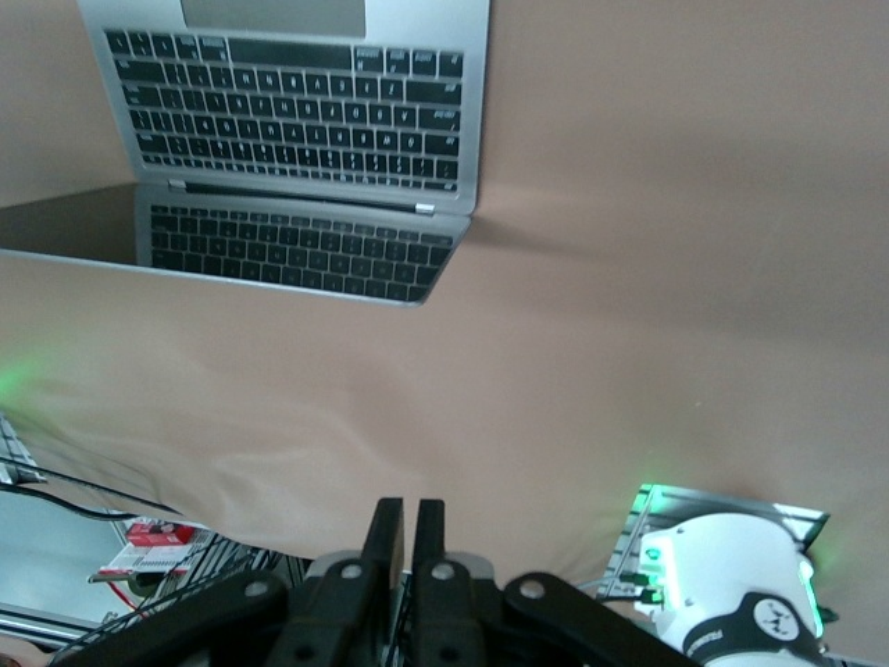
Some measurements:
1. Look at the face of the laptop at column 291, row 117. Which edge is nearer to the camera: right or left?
right
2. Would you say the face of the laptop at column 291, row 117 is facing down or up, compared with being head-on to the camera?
down
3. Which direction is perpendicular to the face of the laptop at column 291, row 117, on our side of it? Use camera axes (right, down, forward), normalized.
[-0.18, 0.57, -0.80]
